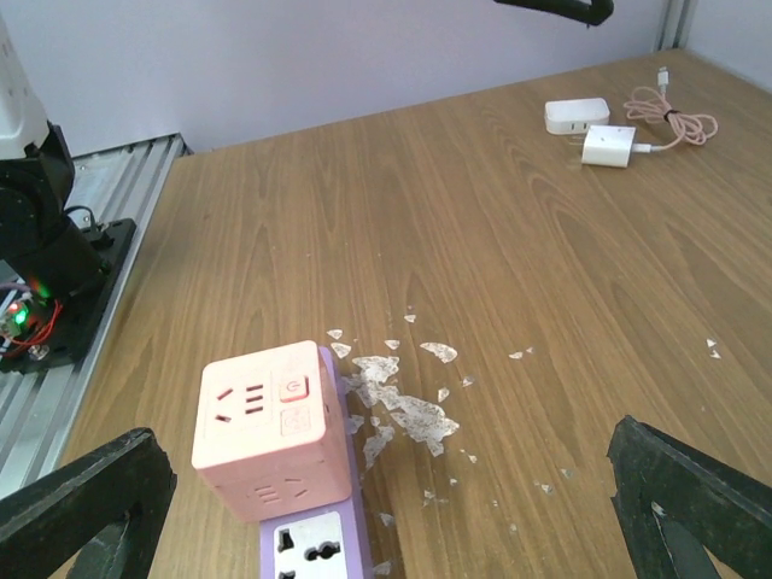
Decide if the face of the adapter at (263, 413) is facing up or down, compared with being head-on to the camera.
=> up
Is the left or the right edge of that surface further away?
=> left
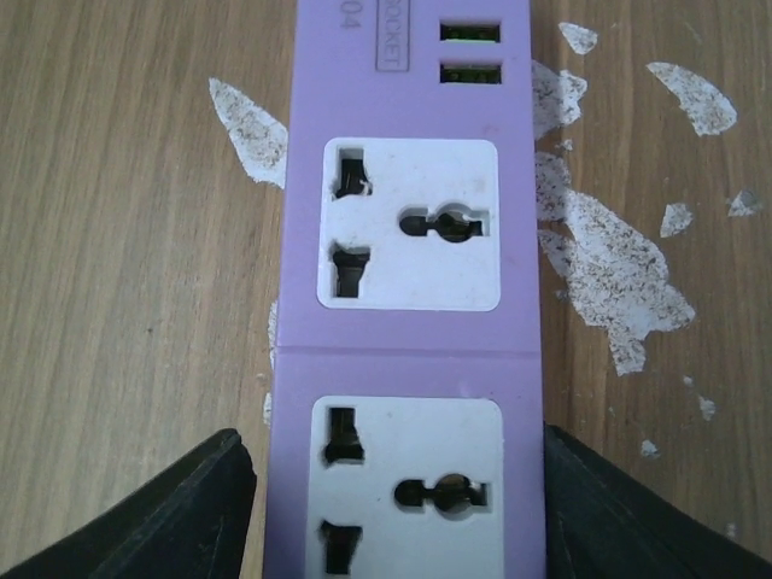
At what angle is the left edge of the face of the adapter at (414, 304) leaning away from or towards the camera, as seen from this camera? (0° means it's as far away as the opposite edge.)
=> towards by 4 deg
